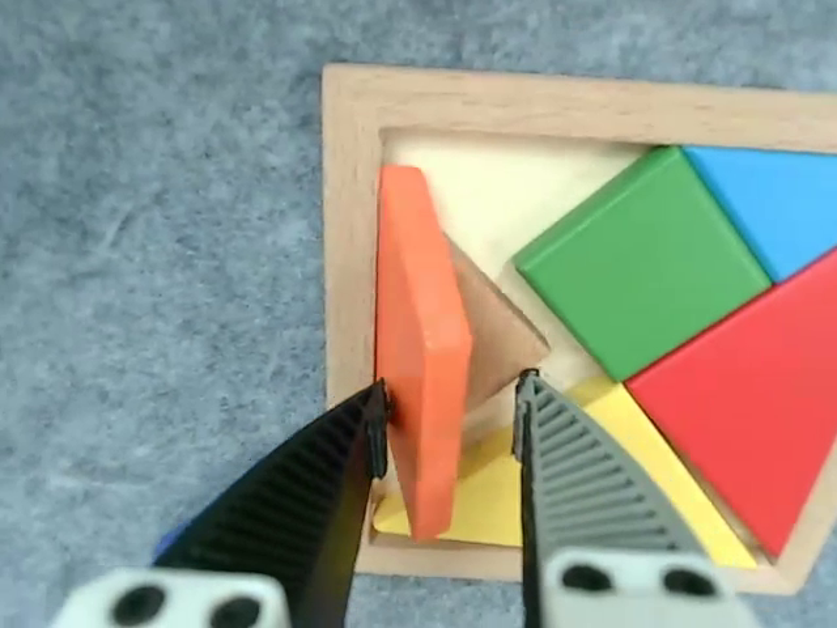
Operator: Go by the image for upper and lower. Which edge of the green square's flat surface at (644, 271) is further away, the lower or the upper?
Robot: The lower edge.
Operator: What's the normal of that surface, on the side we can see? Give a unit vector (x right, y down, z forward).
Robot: x=-0.02, y=0.39, z=-0.92
